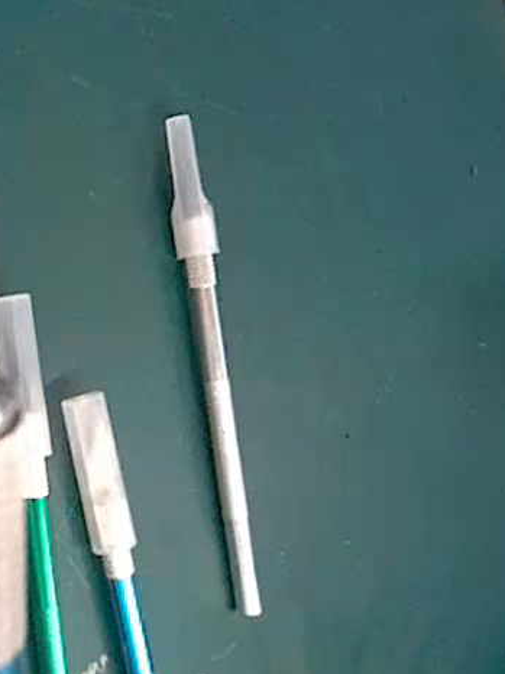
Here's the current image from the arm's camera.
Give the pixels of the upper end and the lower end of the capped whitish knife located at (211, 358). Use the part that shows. (176, 114) and (248, 617)
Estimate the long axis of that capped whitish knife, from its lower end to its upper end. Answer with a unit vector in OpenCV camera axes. (-0.13, -0.98, -0.12)
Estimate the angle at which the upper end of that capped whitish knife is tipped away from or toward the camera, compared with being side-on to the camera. toward by 8°
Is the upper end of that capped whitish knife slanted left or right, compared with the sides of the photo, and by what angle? left by 8°
